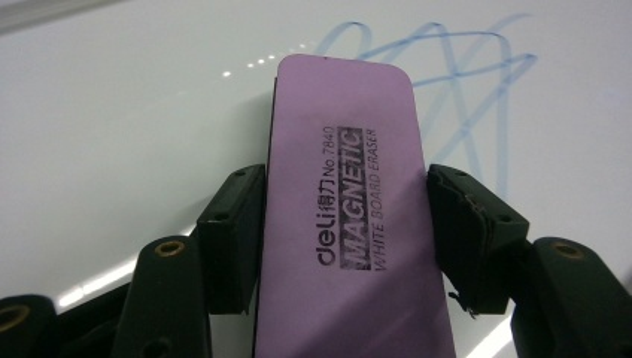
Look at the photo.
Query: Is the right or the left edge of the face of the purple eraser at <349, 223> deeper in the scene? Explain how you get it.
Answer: Normal (right, down, forward): x=0.13, y=-0.41, z=-0.90
Result: Right
